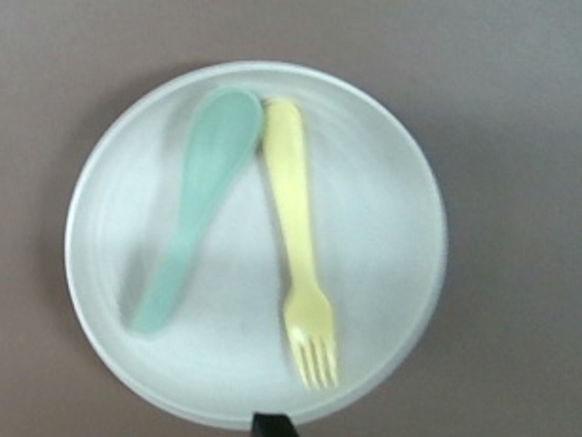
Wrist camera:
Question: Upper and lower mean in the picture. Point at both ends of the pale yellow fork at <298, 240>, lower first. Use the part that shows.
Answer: <319, 388> and <278, 99>

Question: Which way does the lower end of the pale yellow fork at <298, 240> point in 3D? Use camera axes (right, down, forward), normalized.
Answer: (0.13, 0.95, 0.29)

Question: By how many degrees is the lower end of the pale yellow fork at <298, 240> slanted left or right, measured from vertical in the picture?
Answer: Right by 8°.

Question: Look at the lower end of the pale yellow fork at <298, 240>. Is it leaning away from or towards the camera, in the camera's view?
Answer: Away.

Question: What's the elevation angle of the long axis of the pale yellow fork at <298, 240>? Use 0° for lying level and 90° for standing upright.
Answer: 1°.

